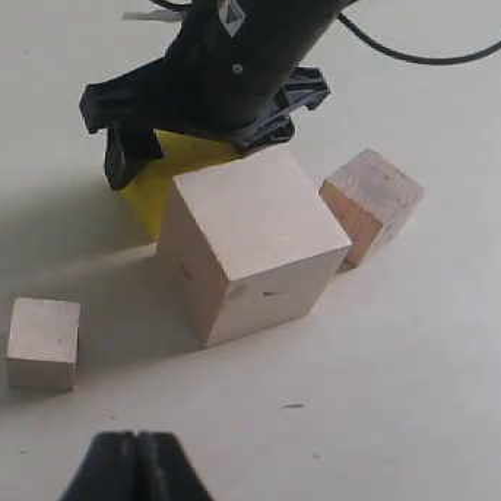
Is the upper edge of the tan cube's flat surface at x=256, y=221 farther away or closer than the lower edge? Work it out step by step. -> Normal (right, down, forward): [0.23, -0.59, -0.77]
Result: farther away
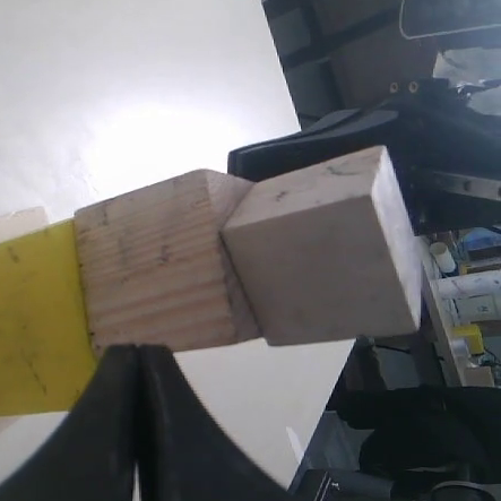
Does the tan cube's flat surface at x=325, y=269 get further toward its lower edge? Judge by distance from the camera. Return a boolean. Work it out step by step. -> Normal (right, down, forward): [-0.25, 0.43, -0.87]
Result: true
